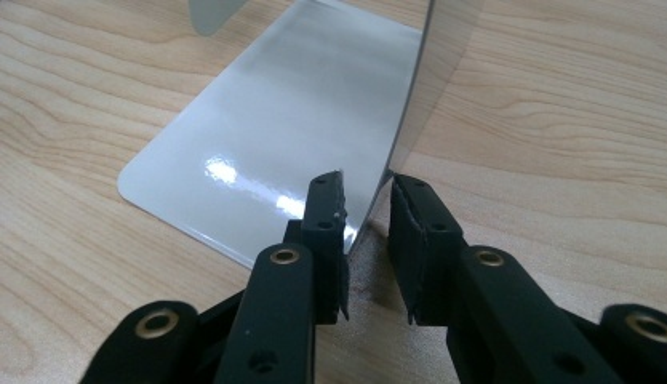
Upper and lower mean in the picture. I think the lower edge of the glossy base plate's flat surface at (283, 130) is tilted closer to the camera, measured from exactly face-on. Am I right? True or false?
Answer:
true
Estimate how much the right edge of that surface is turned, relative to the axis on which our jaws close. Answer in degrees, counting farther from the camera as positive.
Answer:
1
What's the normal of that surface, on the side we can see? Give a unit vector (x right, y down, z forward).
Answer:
[0.02, -0.51, -0.86]
